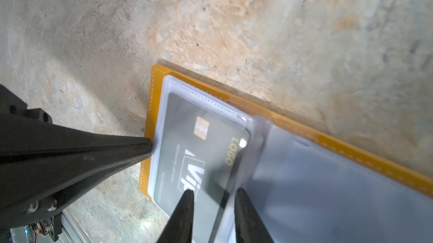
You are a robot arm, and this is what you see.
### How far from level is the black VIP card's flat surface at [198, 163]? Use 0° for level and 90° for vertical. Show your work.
Normal (right, down, forward): x=-0.51, y=0.23, z=-0.83
Up: x=-0.49, y=0.27, z=-0.83
Result: 3 degrees.

